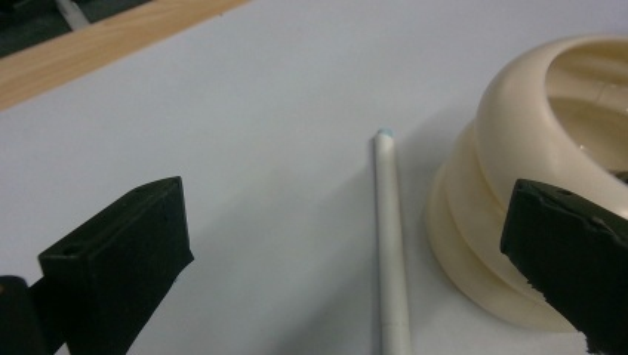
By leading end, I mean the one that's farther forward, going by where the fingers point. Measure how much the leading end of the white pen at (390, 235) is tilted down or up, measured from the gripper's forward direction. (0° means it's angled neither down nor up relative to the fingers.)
43° up
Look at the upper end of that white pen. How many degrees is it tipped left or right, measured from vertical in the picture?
4° left
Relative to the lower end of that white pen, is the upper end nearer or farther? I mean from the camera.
farther
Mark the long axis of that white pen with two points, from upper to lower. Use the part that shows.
(383, 129) and (397, 354)
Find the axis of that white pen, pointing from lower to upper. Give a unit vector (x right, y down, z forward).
(0.06, -0.86, 0.50)
